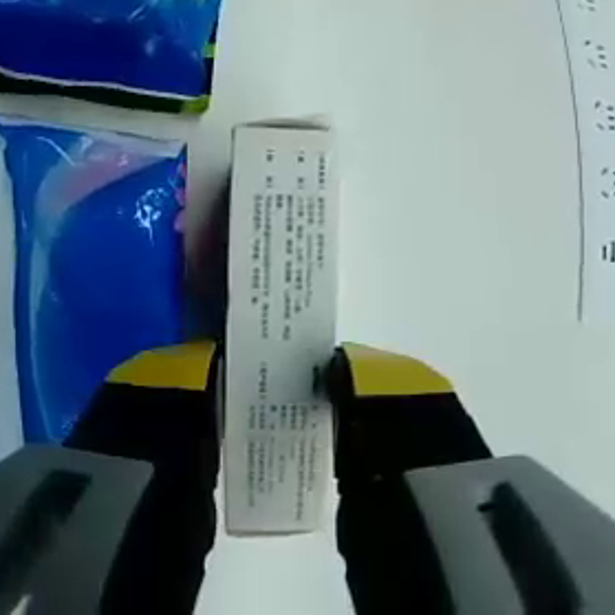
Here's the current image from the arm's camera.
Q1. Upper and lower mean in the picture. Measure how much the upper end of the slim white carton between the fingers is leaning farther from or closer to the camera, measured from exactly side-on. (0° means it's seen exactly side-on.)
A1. 0°

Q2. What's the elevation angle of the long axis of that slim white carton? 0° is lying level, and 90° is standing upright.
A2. 12°

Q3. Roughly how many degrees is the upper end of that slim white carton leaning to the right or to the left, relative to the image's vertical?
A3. To the right by 3°

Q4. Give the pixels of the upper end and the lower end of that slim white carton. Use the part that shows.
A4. (x=291, y=121) and (x=268, y=536)

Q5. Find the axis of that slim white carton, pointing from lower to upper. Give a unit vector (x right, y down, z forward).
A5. (0.04, -1.00, 0.06)

